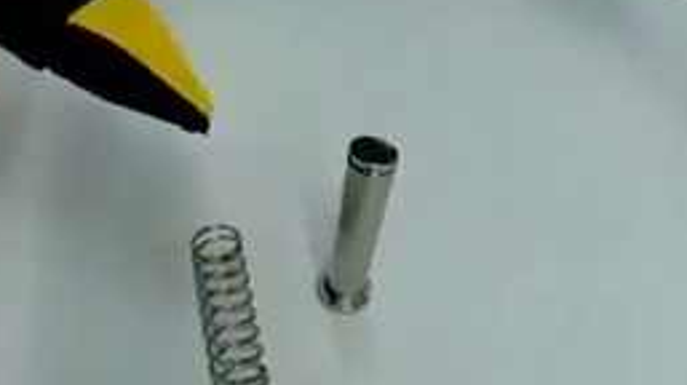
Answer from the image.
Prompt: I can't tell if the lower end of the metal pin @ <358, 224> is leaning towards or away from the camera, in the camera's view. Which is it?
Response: Away

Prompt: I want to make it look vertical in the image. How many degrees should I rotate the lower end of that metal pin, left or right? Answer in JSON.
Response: {"turn": "right", "degrees": 12}

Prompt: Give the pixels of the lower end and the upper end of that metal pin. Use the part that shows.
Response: <338, 312> and <377, 138>

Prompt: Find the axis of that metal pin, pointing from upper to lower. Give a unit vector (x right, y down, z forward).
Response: x=-0.12, y=0.69, z=0.71

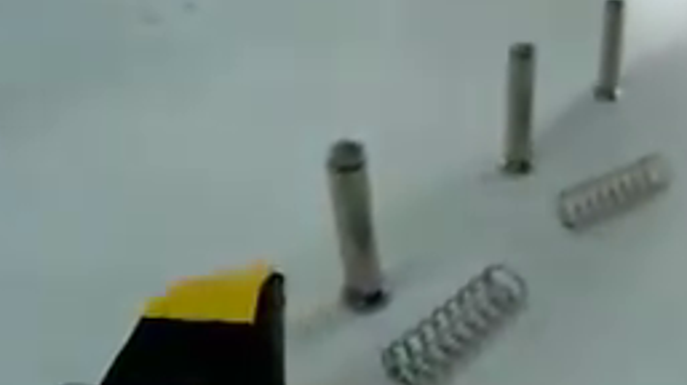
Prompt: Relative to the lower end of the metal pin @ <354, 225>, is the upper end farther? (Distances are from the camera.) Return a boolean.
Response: False

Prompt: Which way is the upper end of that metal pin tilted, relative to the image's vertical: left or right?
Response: Left

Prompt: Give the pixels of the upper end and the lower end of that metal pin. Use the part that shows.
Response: <343, 140> and <369, 309>

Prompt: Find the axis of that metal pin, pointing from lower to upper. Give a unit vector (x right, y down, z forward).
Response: x=-0.10, y=-0.80, z=-0.59

